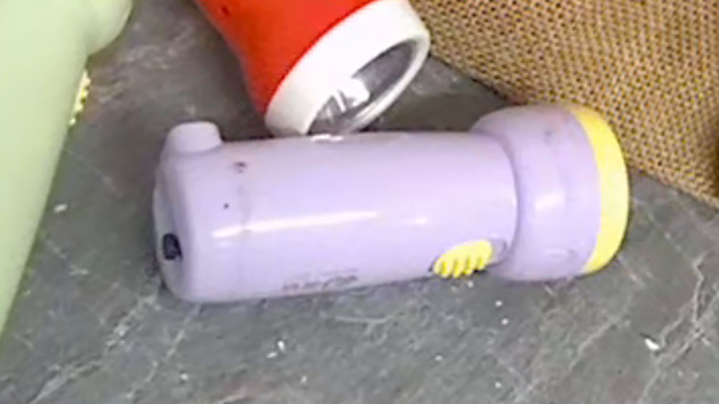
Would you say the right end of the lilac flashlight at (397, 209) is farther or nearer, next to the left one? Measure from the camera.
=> farther
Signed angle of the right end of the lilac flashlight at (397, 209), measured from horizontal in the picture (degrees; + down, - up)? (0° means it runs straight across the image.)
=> -5
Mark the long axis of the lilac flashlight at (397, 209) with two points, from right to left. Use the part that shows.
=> (627, 188) and (155, 232)
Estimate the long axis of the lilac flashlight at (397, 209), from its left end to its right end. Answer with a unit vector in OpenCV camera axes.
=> [0.92, -0.08, 0.39]
